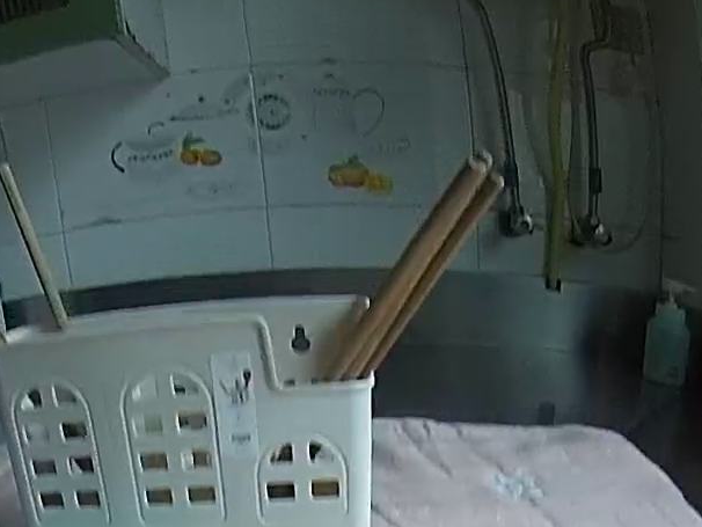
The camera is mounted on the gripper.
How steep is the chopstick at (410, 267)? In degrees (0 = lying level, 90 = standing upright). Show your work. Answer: Ends: upper (486, 154); lower (335, 384)
Axis, lower to upper (right, down, forward): (0.46, -0.80, -0.38)
Up: (-0.03, -1.00, -0.07)
Result: 54°.
